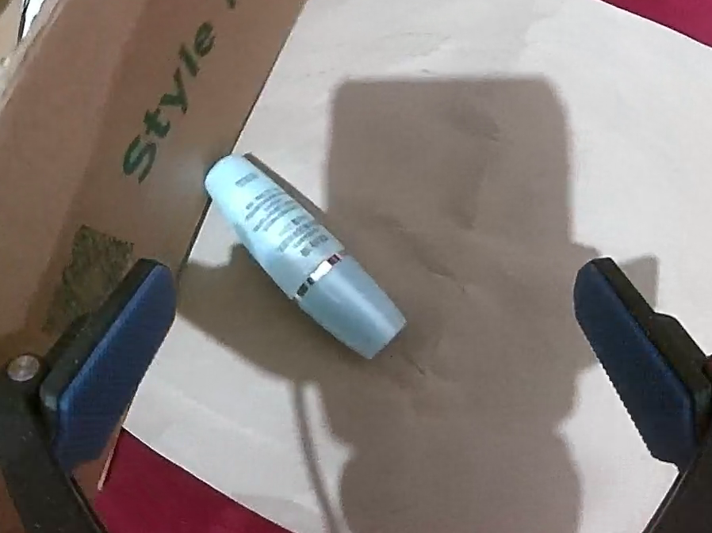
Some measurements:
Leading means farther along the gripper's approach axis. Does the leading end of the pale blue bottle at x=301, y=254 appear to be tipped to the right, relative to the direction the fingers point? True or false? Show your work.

Ends: upper x=219, y=160; lower x=388, y=344
Axis, lower to upper (right, down, forward): x=-0.69, y=-0.72, z=0.12
Fingers: x=0.04, y=-0.53, z=0.85
Result: False

